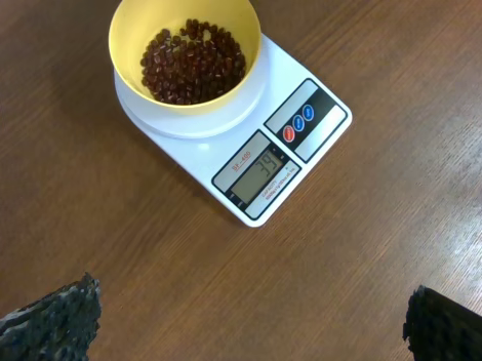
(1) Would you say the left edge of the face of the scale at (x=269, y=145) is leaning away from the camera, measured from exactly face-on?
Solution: no
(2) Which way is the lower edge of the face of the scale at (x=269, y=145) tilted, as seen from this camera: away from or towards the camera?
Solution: towards
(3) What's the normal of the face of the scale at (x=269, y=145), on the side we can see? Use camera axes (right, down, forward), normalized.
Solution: x=0.08, y=-0.14, z=-0.99
